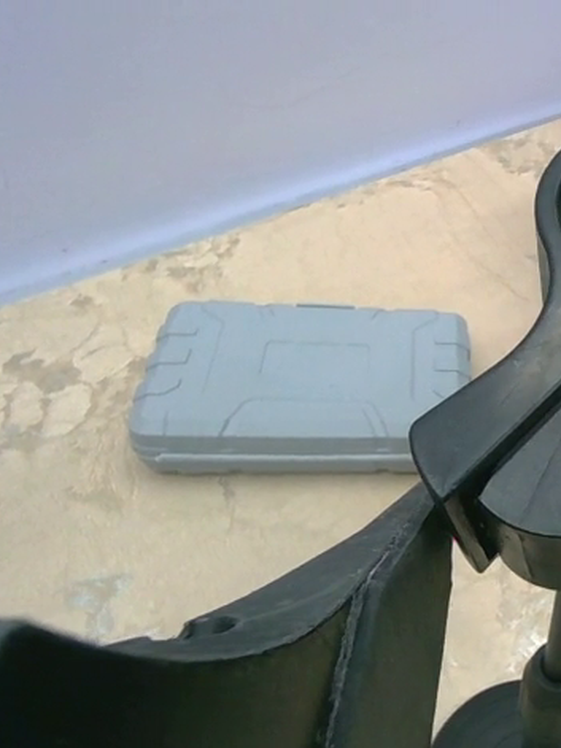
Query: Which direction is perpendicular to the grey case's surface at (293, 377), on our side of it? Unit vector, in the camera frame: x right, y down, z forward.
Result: [-0.12, -0.66, -0.74]
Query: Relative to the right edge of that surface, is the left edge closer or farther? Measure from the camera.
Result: farther
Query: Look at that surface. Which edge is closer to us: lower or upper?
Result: lower
